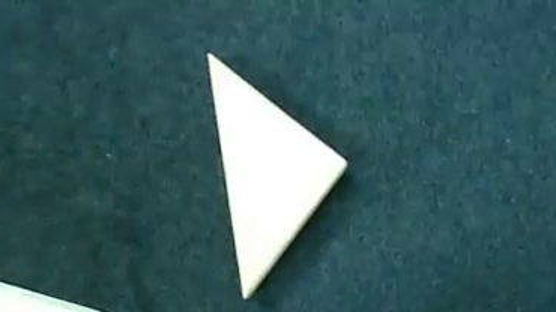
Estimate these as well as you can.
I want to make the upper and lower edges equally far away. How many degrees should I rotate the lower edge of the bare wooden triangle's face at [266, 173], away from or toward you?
Turn it away from me by 7 degrees
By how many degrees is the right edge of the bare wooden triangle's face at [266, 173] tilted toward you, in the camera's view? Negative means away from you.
7
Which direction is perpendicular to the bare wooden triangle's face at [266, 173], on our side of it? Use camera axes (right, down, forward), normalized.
(-0.11, -0.14, -0.98)
